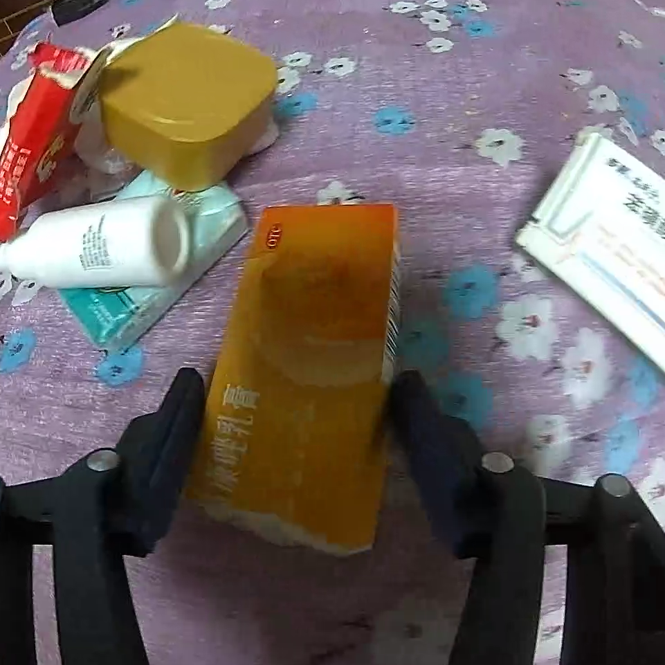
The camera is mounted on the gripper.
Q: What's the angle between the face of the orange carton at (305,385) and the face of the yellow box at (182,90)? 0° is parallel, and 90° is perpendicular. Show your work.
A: Normal (right, down, forward): x=-0.01, y=-0.43, z=-0.90
Other normal: x=0.33, y=-0.15, z=-0.93
Result: 25°
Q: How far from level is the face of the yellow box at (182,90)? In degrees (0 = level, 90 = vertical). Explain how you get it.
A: Normal (right, down, forward): x=0.33, y=-0.15, z=-0.93
Up: x=-0.08, y=-0.40, z=-0.91
Result: 28°
